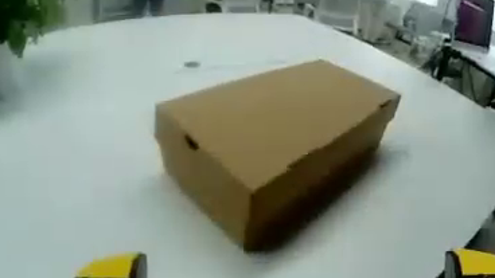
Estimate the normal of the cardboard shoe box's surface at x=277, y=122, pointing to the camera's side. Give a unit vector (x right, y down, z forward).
(0.07, -0.81, -0.58)
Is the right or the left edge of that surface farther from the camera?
Right
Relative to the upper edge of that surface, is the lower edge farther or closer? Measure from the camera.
Closer
